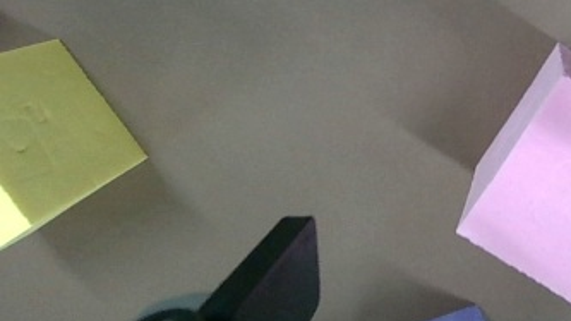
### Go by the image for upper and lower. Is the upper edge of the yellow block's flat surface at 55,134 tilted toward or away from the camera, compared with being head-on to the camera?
Away from the camera.

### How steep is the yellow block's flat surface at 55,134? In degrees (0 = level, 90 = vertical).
90°.

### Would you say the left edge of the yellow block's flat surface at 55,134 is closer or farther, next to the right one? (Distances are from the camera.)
Closer.

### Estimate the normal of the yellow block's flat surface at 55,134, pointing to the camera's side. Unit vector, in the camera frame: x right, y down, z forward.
(0.73, -0.47, -0.50)

